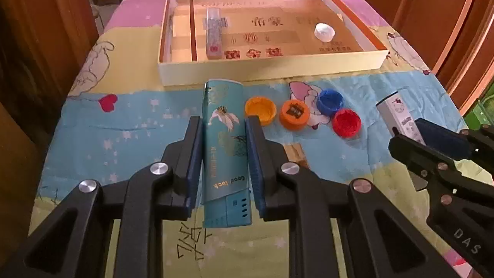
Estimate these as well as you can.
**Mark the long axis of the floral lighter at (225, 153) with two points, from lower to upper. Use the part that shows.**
(228, 227) and (223, 79)

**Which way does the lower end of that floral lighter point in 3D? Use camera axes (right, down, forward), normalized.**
[0.07, 0.97, -0.23]

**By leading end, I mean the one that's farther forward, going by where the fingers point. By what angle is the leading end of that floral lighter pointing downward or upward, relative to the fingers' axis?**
42° up

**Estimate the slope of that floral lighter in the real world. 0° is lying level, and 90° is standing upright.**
16°

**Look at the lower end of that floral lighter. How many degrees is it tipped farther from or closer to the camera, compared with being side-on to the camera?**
11° closer

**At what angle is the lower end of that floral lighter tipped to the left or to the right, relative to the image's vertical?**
2° right

